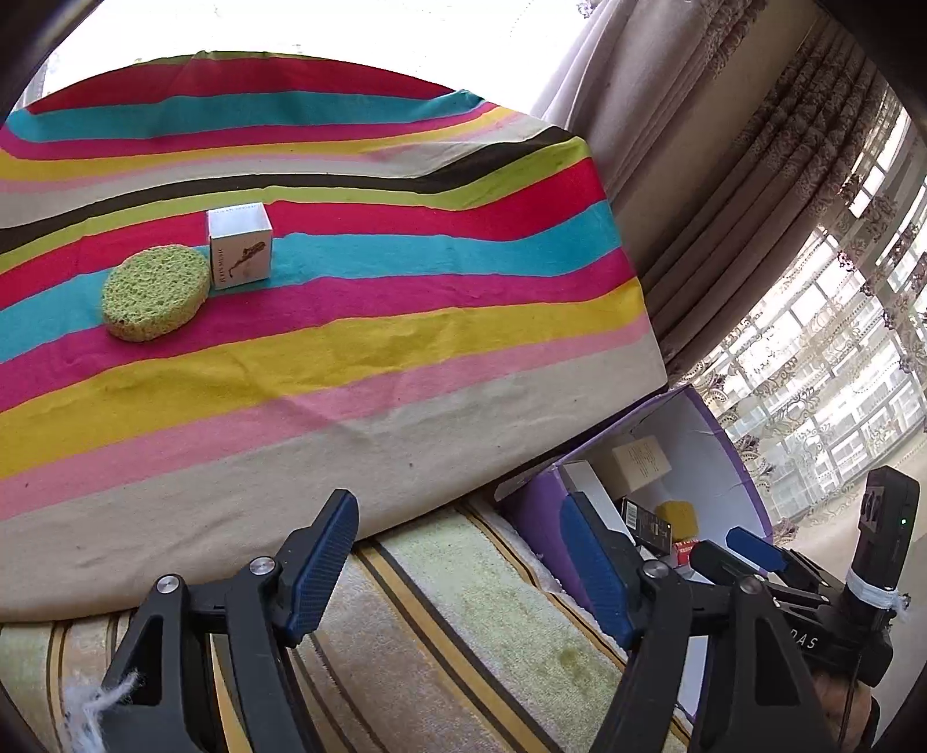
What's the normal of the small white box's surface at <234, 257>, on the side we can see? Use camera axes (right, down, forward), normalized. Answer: (0.57, 0.73, -0.37)
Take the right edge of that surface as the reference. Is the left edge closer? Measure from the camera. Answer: yep
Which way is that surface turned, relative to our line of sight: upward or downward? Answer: down
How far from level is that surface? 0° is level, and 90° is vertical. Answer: 88°
